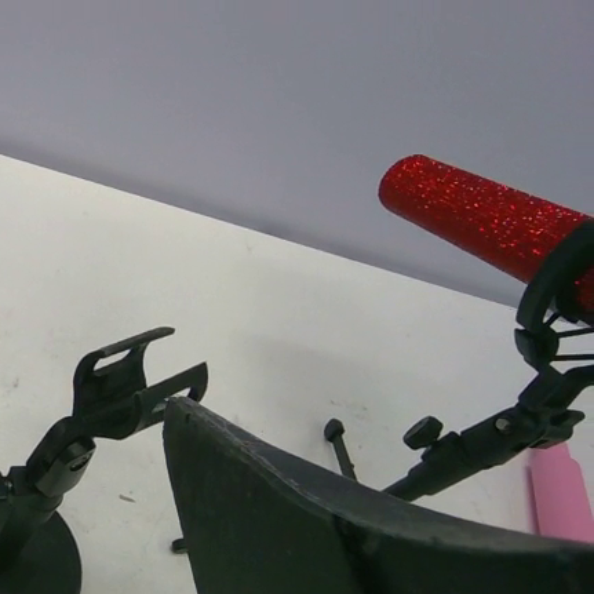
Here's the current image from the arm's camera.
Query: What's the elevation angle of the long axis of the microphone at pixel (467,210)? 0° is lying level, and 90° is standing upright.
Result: 22 deg
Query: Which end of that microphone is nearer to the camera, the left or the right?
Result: right
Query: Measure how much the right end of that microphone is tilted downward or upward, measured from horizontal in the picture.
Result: 26 deg down
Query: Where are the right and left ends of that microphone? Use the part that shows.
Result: (559,253) and (387,171)
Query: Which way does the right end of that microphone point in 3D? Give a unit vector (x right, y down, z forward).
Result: x=0.46, y=0.48, z=-0.75
